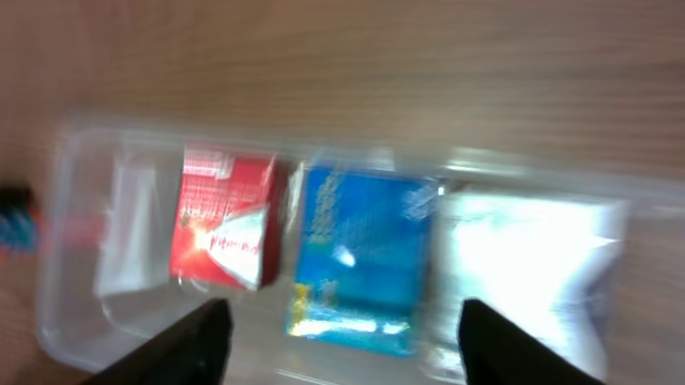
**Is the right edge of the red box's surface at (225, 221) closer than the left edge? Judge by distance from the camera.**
Yep

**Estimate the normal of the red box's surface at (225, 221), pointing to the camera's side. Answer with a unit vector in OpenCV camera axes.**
x=-0.19, y=-0.01, z=-0.98

